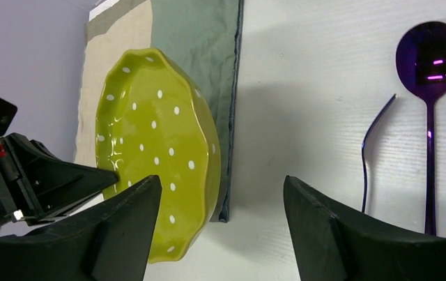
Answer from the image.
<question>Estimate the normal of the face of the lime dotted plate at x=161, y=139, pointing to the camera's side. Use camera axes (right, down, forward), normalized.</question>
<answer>(-0.70, 0.06, -0.72)</answer>
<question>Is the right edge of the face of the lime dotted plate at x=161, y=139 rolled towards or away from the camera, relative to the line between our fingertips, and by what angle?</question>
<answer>towards the camera by 44°</answer>
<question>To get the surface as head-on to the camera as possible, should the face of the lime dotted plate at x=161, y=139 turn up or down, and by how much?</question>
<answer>turn it up by 6°</answer>
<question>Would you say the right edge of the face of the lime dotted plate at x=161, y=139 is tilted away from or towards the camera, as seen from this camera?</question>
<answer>towards the camera</answer>
